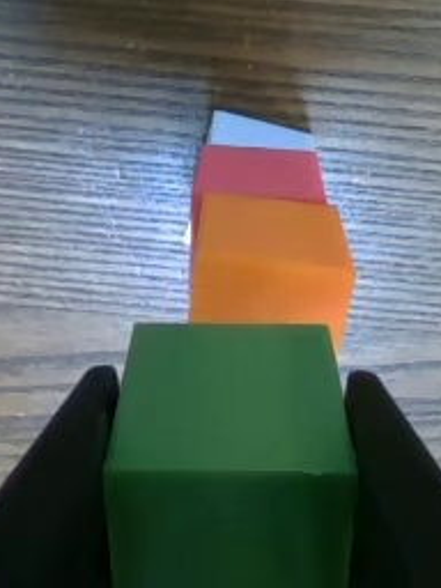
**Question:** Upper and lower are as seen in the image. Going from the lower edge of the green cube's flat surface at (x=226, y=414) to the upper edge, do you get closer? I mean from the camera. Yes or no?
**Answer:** No

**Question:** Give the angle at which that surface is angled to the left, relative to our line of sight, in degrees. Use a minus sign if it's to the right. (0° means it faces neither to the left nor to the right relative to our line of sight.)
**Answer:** -1

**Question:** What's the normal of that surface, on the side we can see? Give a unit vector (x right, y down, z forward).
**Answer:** x=0.01, y=-0.81, z=-0.58

